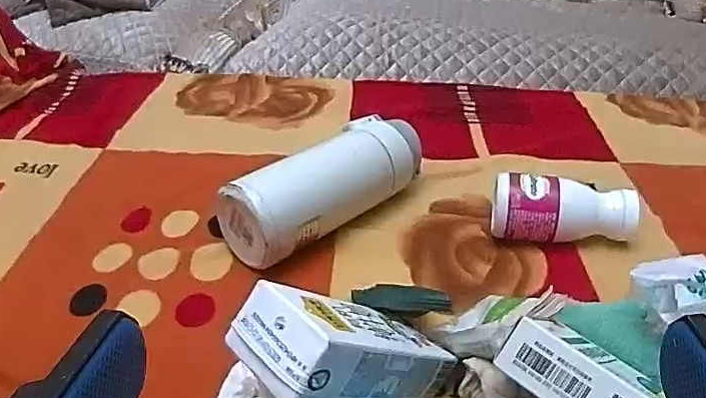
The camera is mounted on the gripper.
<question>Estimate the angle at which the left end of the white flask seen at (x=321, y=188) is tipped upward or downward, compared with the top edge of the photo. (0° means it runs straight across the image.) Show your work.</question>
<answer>Ends: left (x=226, y=244); right (x=415, y=132)
Result: 31° downward</answer>
